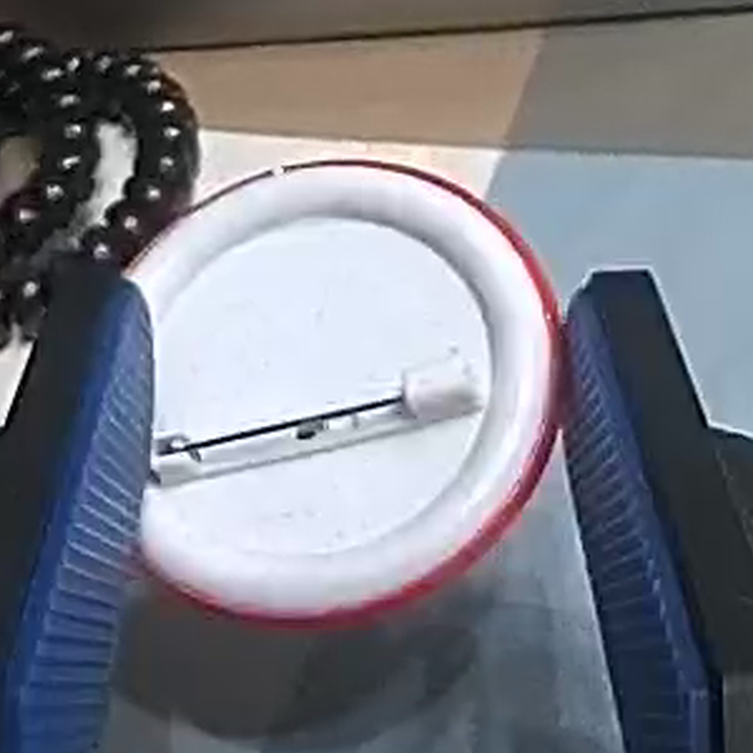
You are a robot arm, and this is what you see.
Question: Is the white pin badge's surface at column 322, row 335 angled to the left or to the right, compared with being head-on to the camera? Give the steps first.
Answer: Normal (right, down, forward): (-0.12, -0.36, -0.93)
Result: Left.

